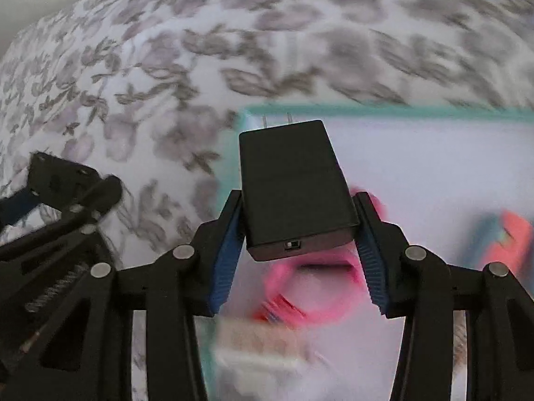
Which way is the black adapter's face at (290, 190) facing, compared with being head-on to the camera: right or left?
left
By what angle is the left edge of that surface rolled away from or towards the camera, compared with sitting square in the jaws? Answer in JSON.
{"direction": "away", "degrees": 8}
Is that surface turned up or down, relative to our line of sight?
up
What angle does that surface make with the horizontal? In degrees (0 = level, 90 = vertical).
5 degrees
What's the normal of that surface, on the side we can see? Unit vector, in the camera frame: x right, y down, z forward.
x=-0.22, y=-0.27, z=-0.94
